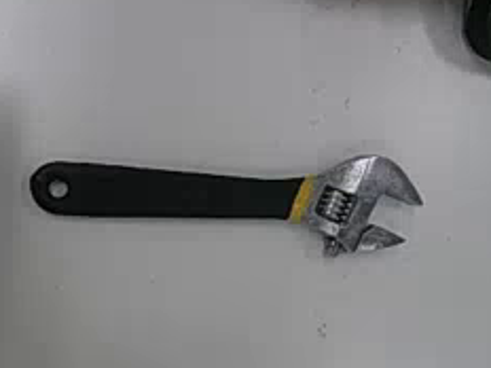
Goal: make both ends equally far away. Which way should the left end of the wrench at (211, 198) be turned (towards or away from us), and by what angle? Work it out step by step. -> Ends: left (30, 187); right (421, 210)
Axis, right to left (right, down, forward): x=-0.95, y=-0.06, z=-0.32
Result: turn it away from us by 17°
